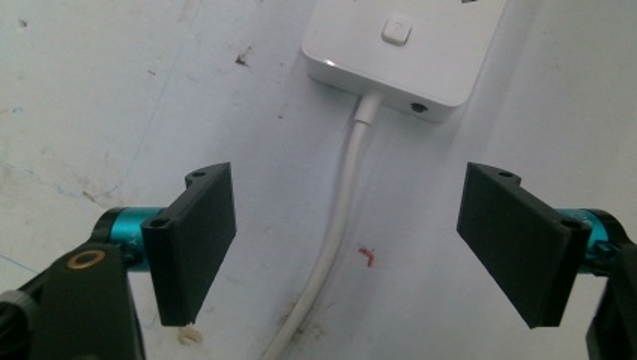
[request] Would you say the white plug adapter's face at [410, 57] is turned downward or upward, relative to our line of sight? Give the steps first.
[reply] Normal (right, down, forward): [-0.09, -0.09, -0.99]
Result: up
